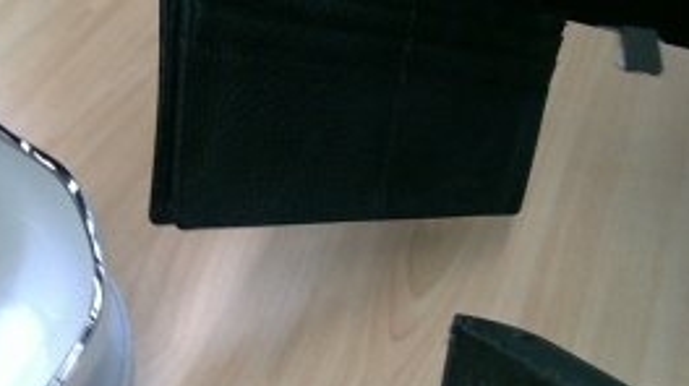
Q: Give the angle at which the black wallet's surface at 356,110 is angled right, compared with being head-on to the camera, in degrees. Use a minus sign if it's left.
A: 45
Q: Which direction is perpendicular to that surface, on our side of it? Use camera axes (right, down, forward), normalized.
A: (0.69, 0.15, -0.71)
